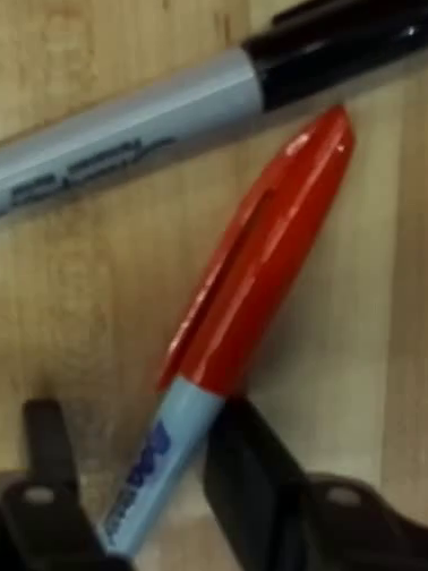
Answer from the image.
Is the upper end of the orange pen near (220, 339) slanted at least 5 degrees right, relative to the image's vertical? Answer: Yes
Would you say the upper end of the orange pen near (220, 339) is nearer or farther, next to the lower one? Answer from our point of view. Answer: Nearer
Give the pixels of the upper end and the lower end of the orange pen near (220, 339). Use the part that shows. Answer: (337, 105) and (114, 552)
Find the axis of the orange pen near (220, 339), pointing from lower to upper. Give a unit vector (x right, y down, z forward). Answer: x=0.42, y=-0.90, z=-0.10
